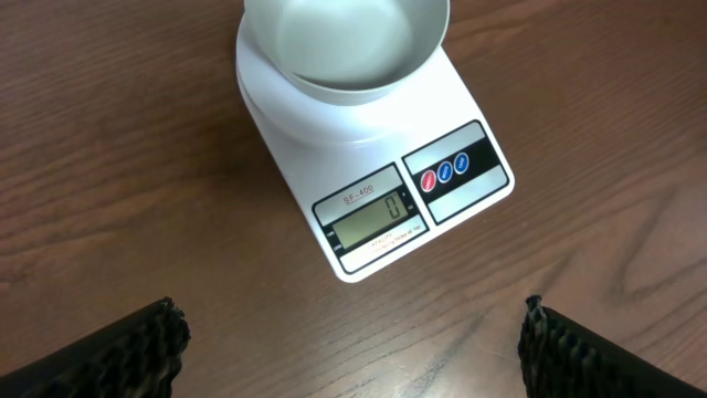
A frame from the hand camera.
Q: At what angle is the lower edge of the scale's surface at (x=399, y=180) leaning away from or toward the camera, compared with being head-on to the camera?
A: Toward by 8 degrees
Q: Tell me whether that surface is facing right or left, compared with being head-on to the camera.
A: Right
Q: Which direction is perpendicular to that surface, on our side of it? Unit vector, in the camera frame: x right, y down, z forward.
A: (0.13, -0.08, -0.99)
